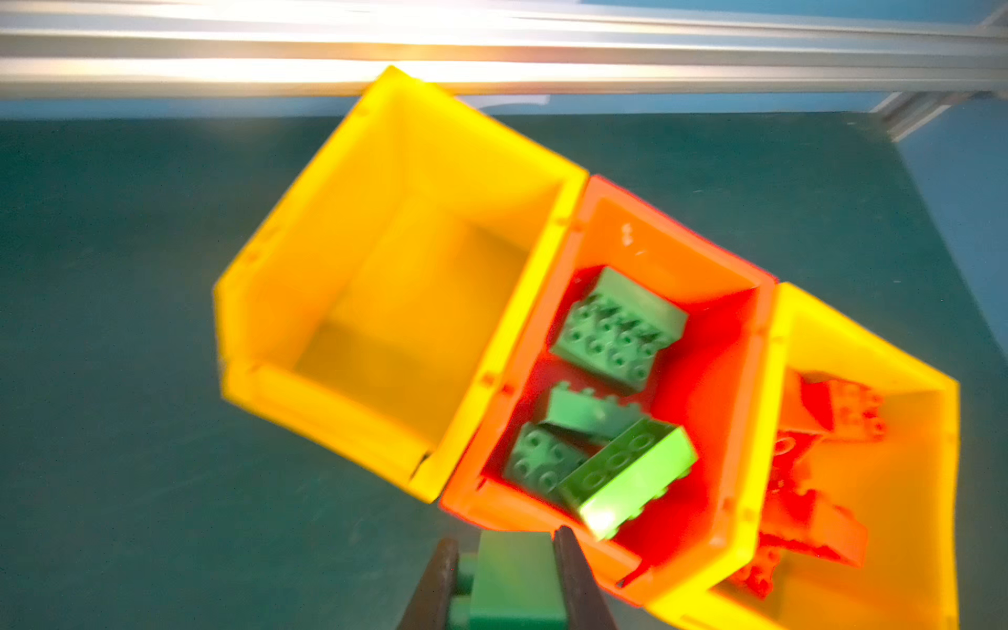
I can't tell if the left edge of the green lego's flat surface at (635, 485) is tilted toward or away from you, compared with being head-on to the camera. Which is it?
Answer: Toward me
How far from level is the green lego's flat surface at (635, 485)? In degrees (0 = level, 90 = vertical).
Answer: 14°
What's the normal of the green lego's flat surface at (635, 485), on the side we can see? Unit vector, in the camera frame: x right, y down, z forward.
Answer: [0.12, -0.13, -0.98]
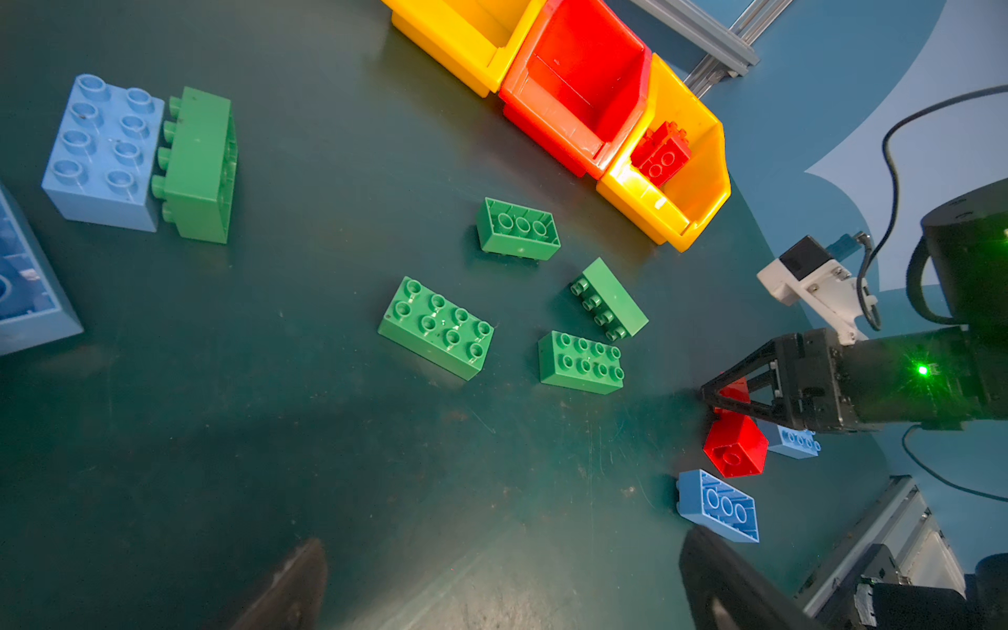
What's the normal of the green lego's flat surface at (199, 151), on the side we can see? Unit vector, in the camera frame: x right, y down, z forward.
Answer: [0.44, -0.42, -0.79]
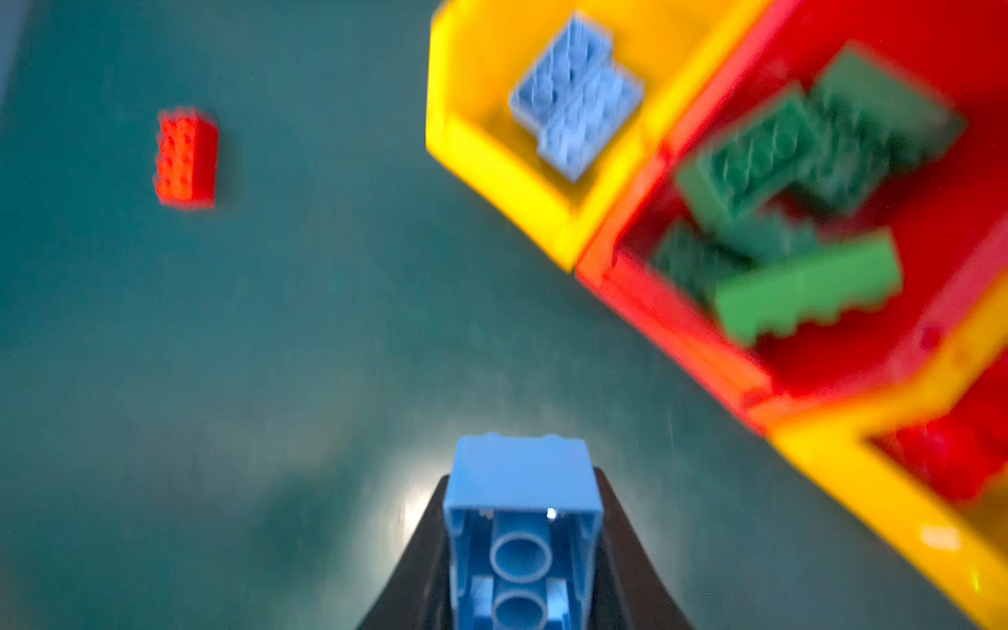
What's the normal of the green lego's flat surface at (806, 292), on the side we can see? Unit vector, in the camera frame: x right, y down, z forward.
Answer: [-0.22, 0.17, -0.96]
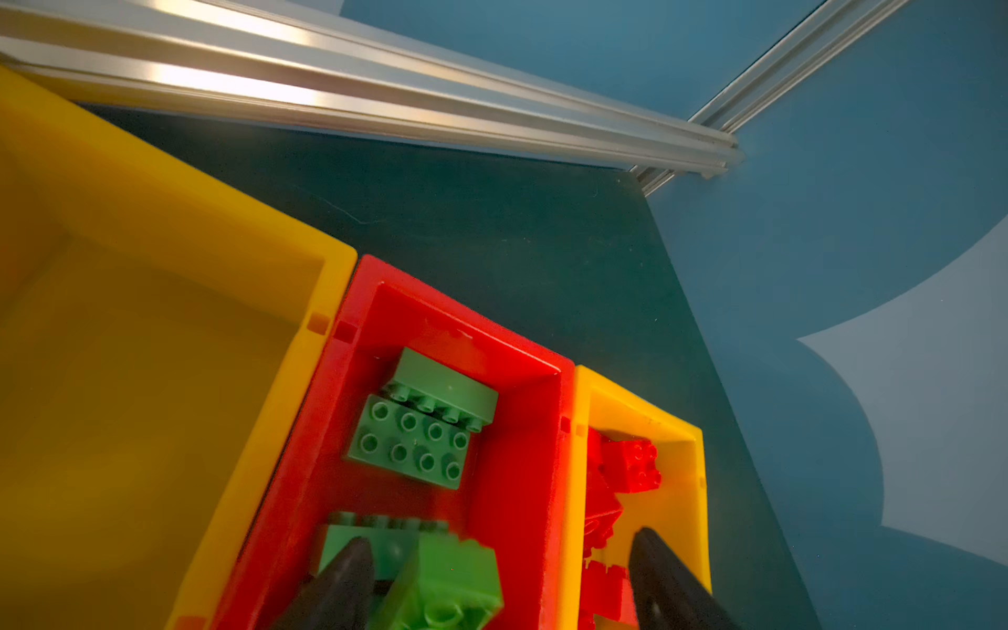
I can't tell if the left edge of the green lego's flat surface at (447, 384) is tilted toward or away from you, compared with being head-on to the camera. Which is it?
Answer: Toward me
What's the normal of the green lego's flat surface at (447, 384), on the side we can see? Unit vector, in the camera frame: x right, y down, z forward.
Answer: [0.54, -0.26, -0.80]
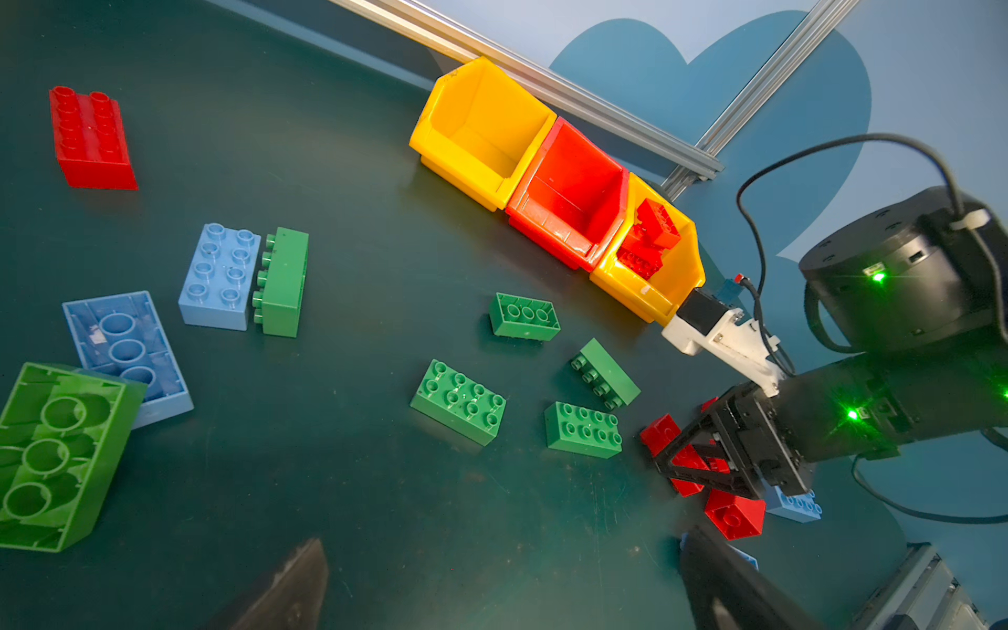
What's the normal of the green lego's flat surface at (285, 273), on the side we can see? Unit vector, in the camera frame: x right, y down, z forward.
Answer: [0.44, -0.56, -0.70]
